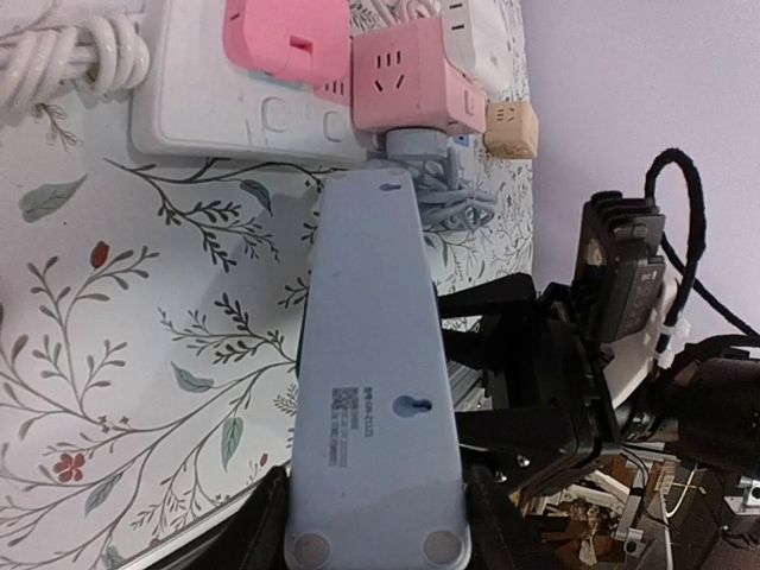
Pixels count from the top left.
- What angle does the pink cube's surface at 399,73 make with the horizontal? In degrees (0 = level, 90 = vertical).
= 88 degrees
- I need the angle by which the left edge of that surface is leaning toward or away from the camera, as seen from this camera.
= away by 31 degrees
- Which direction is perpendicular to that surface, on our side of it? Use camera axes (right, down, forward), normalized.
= x=-0.54, y=0.18, z=-0.82
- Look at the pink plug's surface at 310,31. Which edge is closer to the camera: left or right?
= left
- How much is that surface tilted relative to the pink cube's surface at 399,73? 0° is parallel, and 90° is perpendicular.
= 86 degrees
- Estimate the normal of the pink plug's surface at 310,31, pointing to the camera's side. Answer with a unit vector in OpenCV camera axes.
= x=0.80, y=0.14, z=-0.58
